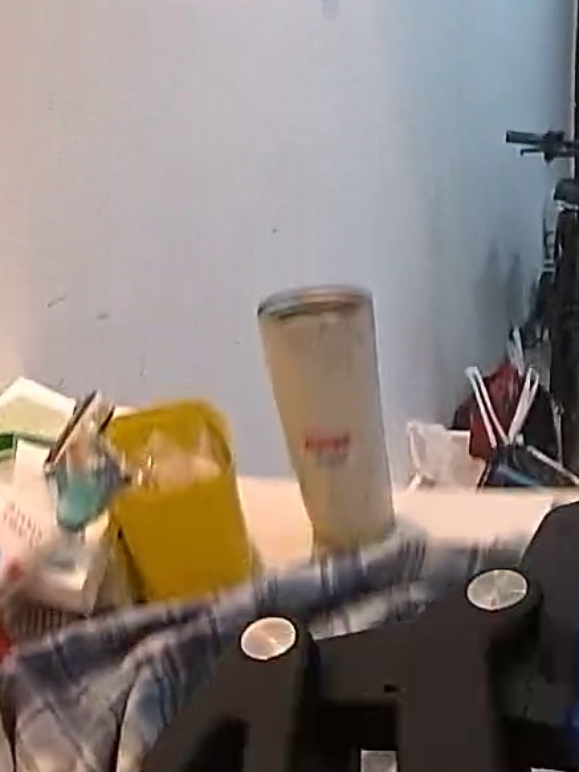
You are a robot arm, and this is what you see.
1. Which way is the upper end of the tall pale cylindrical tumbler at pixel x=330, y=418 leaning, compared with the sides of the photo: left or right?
left
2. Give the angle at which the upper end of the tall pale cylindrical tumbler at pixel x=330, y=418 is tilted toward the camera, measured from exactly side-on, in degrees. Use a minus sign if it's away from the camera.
24
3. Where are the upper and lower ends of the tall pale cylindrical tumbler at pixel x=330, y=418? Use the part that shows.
x=312, y=288 and x=357, y=546
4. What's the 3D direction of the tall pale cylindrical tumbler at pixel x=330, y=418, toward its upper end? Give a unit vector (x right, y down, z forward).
[-0.14, -0.93, -0.35]
